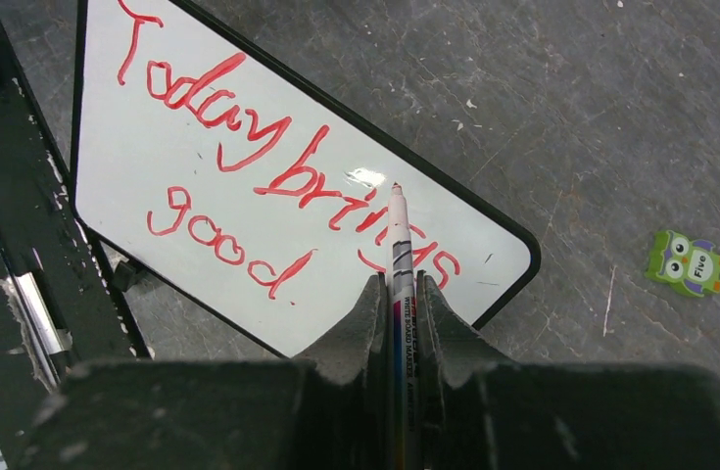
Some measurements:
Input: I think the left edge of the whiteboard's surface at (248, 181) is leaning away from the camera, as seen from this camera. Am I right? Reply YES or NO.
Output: YES
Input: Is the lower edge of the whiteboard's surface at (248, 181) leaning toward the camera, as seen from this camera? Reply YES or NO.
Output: NO
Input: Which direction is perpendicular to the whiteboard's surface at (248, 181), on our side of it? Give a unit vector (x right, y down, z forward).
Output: [-0.37, 0.48, -0.80]
